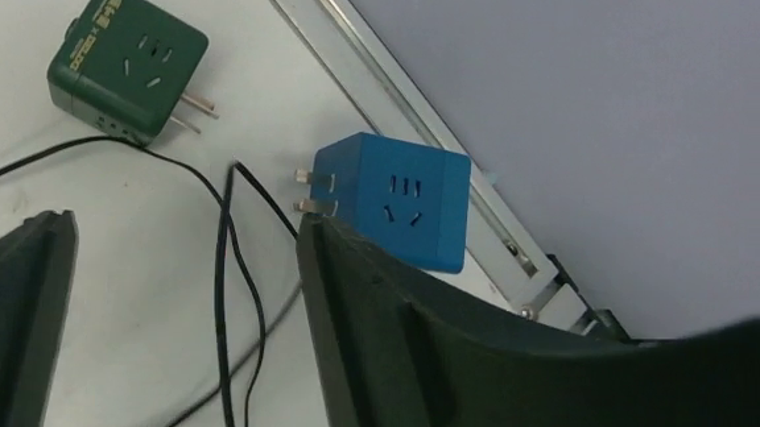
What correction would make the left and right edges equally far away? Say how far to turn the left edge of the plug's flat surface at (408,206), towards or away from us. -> turn it away from us by 29°
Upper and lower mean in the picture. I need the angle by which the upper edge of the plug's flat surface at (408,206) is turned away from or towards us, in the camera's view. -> away by 6°
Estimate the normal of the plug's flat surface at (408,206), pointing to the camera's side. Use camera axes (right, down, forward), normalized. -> (0.45, -0.08, -0.89)
